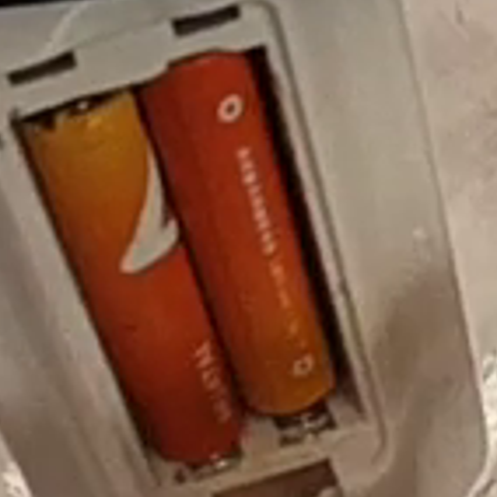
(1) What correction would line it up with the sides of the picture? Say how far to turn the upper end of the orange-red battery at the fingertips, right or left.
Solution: Turn it right by 16°
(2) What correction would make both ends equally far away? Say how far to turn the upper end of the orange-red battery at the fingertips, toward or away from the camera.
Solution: Turn it away from the camera by 38°
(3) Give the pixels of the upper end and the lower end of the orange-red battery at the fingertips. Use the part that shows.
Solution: x=193, y=59 and x=296, y=413
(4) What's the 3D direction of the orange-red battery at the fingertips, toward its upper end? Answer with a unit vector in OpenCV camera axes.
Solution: [-0.22, -0.76, -0.61]
